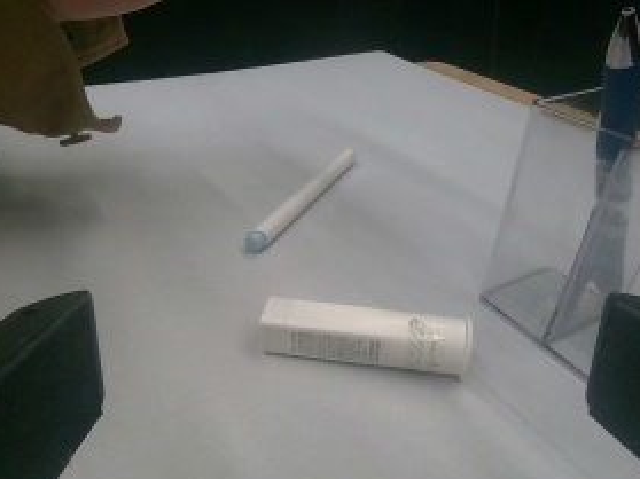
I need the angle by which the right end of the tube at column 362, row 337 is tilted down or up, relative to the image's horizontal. 8° down
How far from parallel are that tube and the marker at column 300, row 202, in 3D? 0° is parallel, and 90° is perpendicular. 75°
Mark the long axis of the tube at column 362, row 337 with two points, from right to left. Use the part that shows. column 471, row 353 and column 259, row 322
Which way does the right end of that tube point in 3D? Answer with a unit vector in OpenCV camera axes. x=0.98, y=0.11, z=-0.15
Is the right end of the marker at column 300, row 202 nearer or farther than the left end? Farther
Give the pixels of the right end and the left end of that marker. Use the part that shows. column 355, row 153 and column 246, row 251
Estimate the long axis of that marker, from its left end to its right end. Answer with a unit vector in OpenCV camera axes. x=0.43, y=-0.46, z=0.78
